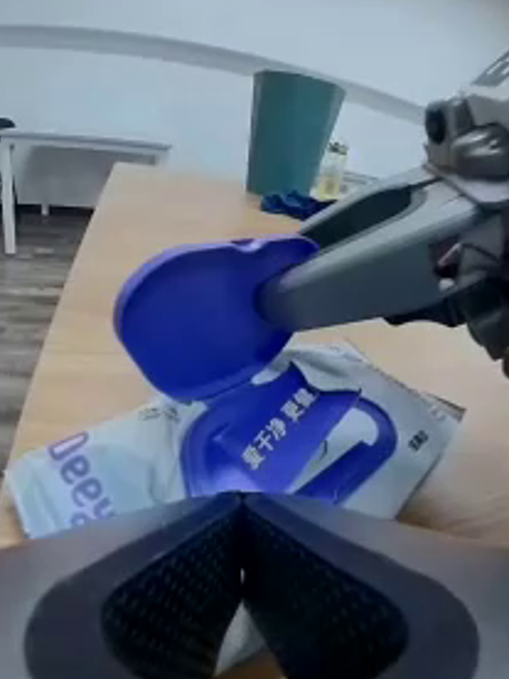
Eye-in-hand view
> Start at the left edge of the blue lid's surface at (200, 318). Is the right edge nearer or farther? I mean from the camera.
Farther
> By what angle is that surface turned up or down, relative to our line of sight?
26° down
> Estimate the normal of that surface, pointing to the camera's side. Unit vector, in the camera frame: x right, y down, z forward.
x=0.44, y=0.46, z=-0.77
